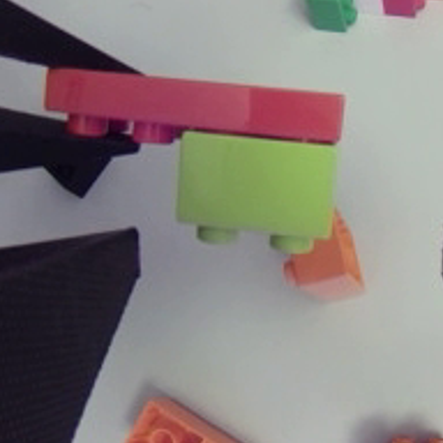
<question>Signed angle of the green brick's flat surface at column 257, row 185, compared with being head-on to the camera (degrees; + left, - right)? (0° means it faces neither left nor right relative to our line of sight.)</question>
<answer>3</answer>
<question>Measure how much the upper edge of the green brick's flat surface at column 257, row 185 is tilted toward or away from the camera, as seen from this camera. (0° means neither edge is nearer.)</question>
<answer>Toward by 7°.</answer>
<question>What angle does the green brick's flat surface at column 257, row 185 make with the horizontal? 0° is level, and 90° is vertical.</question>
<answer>29°.</answer>
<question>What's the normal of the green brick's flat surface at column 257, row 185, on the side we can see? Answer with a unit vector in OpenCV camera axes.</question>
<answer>[-0.11, 0.19, -0.97]</answer>
